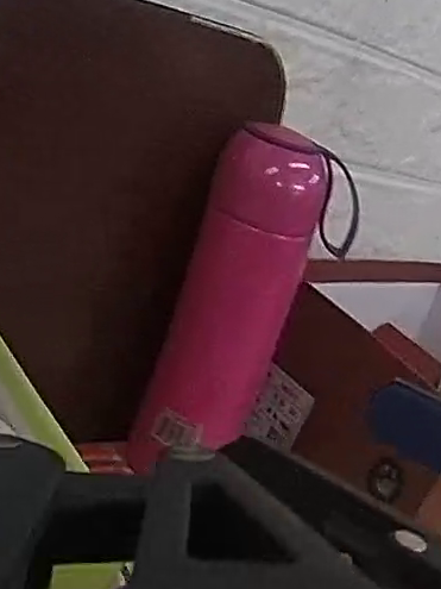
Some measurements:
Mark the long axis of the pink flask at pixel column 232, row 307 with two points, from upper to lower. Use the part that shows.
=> column 286, row 128 and column 161, row 480
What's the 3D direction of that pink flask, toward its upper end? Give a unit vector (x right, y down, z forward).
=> x=0.33, y=-0.90, z=-0.30
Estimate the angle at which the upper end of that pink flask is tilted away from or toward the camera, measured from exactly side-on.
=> toward by 19°
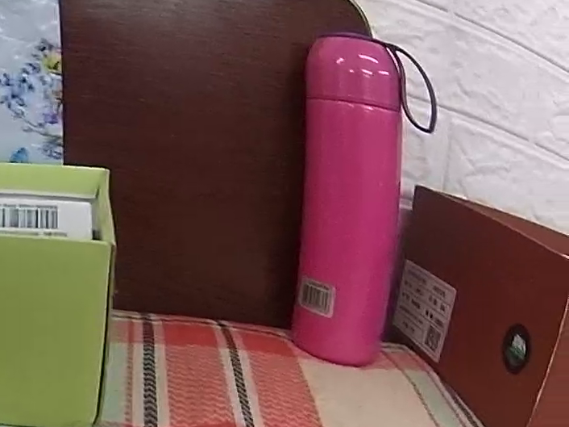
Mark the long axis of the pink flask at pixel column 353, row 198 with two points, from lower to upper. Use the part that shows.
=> column 335, row 362 and column 349, row 34
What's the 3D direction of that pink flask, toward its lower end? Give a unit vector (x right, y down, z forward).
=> x=-0.08, y=0.99, z=0.10
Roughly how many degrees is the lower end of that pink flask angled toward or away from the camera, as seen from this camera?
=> away by 4°
